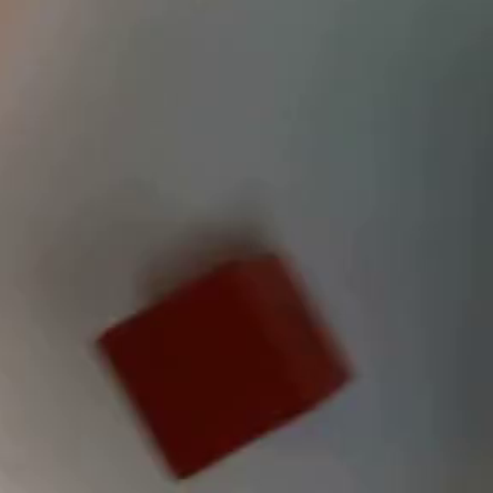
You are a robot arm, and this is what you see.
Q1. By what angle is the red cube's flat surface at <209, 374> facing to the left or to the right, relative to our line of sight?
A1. left by 21°

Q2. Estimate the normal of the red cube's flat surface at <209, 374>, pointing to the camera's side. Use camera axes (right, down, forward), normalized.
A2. [-0.32, 0.01, -0.95]

